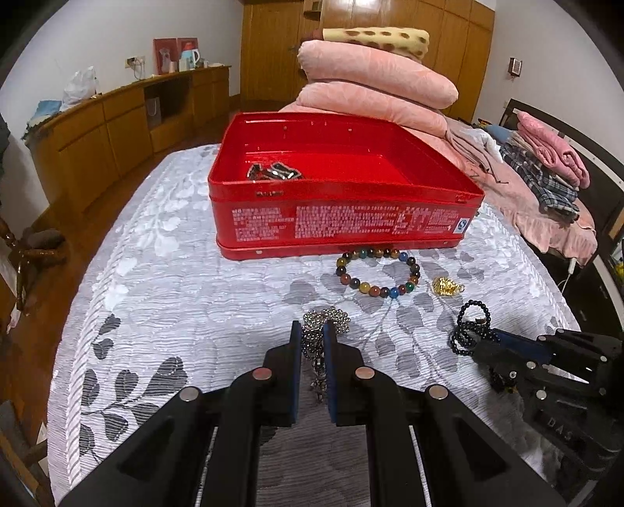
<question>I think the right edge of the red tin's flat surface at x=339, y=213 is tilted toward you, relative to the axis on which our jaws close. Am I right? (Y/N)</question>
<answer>N</answer>
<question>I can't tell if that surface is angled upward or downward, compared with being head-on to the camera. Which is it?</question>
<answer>Down</answer>
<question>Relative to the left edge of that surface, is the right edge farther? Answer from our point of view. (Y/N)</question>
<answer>Y</answer>
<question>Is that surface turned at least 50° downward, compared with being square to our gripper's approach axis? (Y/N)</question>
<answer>N</answer>
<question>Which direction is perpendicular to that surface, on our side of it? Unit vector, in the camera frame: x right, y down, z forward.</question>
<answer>x=0.18, y=0.70, z=-0.69</answer>
